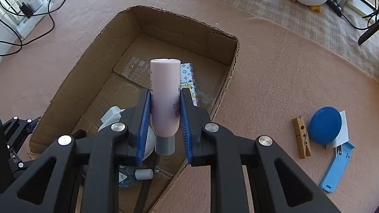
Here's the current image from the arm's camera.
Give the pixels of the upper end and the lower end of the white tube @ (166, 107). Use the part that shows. (166, 58) and (165, 155)
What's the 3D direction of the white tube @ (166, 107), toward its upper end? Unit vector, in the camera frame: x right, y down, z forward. [0.03, -0.93, -0.37]
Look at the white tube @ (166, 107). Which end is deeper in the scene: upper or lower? The lower end
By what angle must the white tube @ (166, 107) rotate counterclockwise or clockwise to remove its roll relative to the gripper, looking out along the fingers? 0°
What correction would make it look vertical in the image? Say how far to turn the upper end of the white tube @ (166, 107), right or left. 0°
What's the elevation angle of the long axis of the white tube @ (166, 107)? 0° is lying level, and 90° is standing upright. 36°
